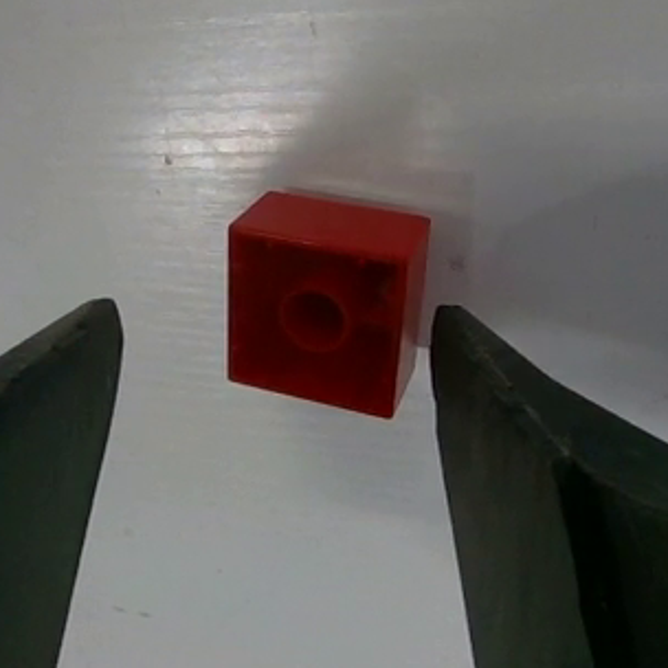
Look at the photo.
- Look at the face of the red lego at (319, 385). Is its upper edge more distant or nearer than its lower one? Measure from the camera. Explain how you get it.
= Normal (right, down, forward): (-0.32, 0.45, -0.83)
Result: nearer
